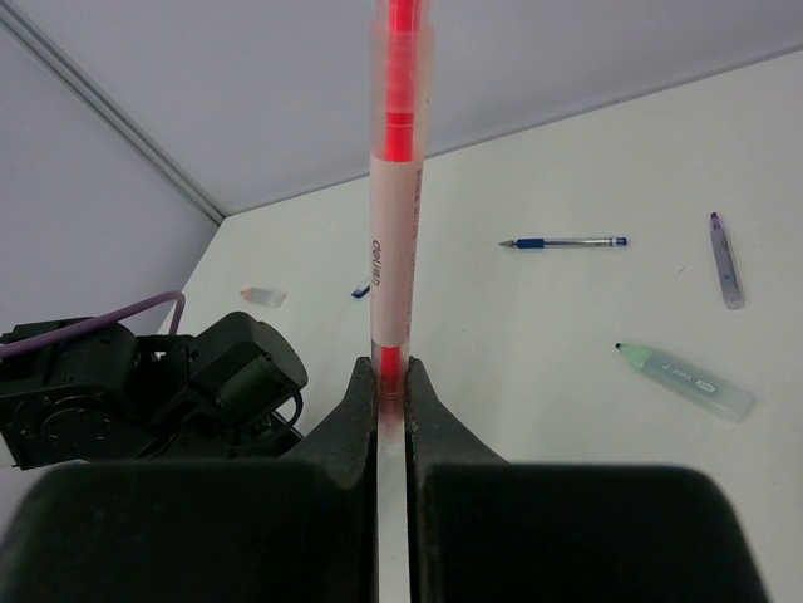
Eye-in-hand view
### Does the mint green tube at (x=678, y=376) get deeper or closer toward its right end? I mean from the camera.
closer

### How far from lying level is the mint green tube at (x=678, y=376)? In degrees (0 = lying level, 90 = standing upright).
3°

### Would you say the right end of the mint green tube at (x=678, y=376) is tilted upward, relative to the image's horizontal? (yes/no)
no

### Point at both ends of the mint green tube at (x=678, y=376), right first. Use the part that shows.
(x=748, y=412) and (x=616, y=344)

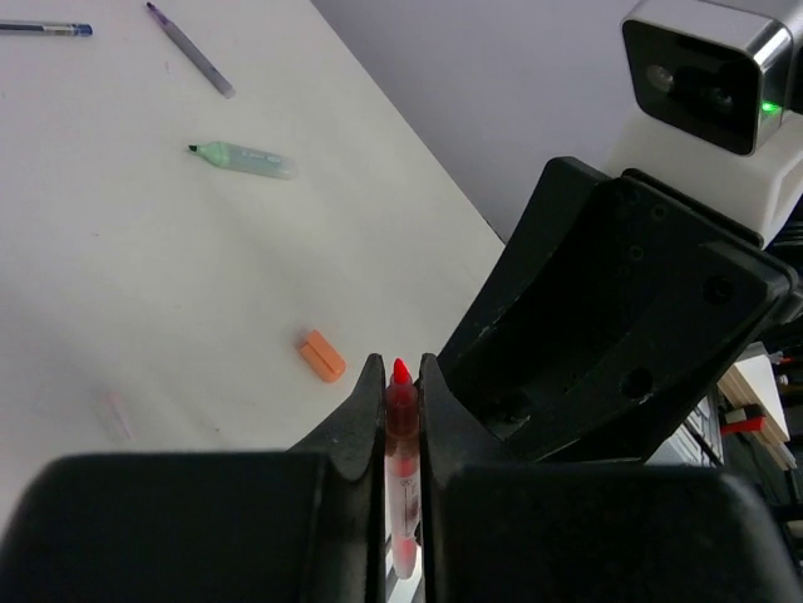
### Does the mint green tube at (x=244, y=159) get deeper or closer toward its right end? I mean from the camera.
deeper

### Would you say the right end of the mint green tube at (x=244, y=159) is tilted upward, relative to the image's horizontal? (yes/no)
no

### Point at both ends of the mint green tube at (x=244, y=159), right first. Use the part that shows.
(x=297, y=171) and (x=188, y=147)

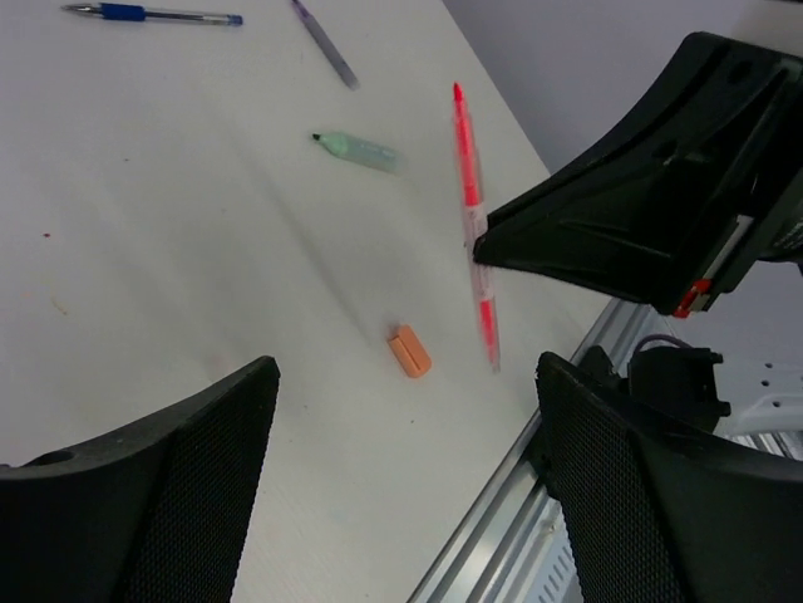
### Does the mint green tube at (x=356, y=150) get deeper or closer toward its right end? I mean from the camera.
deeper

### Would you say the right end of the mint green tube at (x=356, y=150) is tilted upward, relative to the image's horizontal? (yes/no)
no

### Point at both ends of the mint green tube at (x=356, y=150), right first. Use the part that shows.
(x=398, y=163) and (x=312, y=136)

